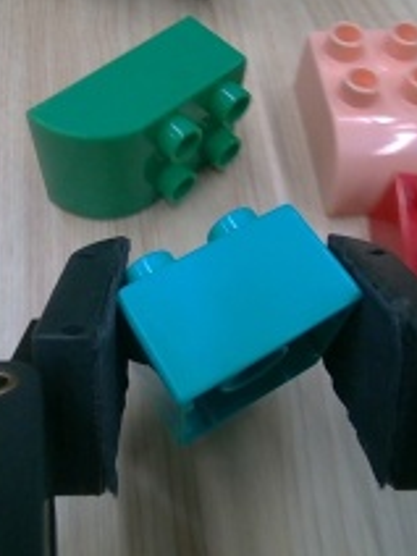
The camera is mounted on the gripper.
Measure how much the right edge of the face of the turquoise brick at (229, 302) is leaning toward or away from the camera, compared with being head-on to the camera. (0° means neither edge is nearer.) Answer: 5 deg away
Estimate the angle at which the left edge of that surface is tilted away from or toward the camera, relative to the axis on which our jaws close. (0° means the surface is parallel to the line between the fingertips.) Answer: 0 deg
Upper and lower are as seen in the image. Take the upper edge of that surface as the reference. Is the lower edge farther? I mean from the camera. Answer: nope
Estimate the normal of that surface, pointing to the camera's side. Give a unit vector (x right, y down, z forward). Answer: x=0.05, y=-0.43, z=-0.90
